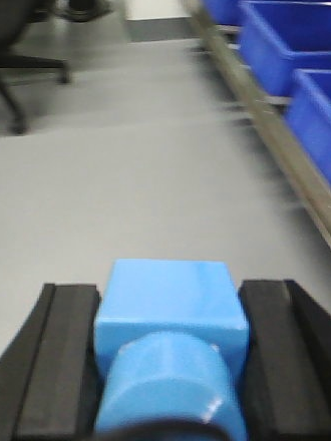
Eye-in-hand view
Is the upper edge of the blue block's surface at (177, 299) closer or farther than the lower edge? farther
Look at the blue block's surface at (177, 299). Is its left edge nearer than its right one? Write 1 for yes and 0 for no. 1
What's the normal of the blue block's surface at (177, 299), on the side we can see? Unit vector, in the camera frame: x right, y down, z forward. (0.11, -0.88, -0.47)
